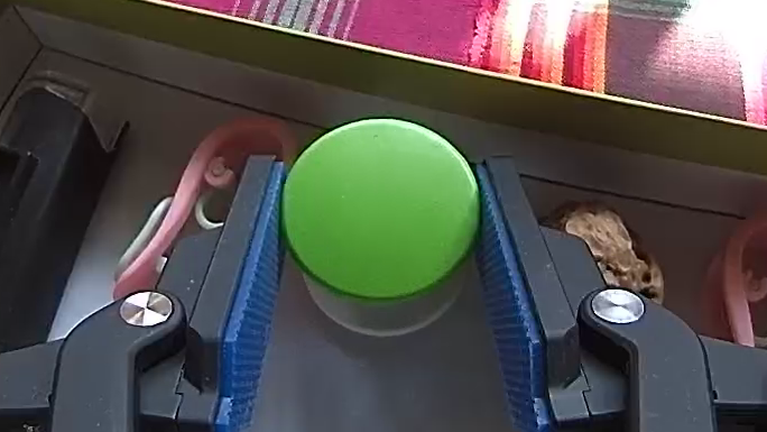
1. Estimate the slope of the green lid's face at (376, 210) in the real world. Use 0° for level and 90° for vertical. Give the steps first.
Normal (right, down, forward): [-0.08, -0.32, -0.94]
Up: [-0.09, -0.38, -0.92]
Result: 3°
